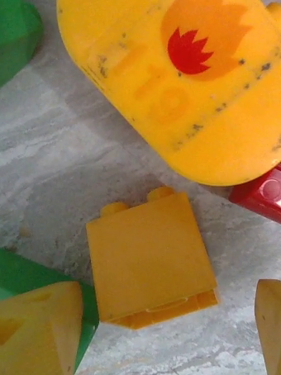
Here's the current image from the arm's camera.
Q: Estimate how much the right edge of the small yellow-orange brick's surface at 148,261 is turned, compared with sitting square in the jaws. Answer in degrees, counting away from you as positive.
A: -12
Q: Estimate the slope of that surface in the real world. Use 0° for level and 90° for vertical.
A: 40°
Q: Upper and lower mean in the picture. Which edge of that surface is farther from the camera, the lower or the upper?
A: the upper edge
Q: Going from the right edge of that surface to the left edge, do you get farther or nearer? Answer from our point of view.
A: farther
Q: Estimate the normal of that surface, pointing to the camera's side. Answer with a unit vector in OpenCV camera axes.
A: (-0.28, -0.40, -0.87)
